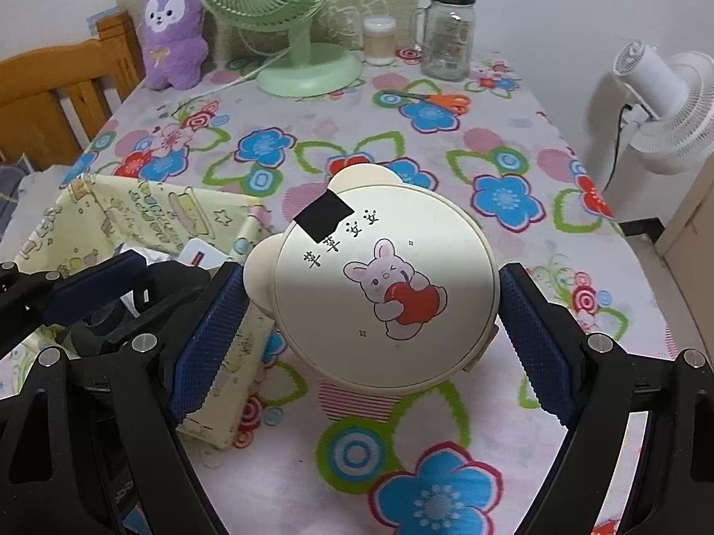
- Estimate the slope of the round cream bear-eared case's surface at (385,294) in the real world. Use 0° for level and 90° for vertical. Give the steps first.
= Normal (right, down, forward): x=-0.03, y=-0.38, z=-0.93
Up: x=-0.04, y=-0.55, z=-0.83
Result: 11 degrees.
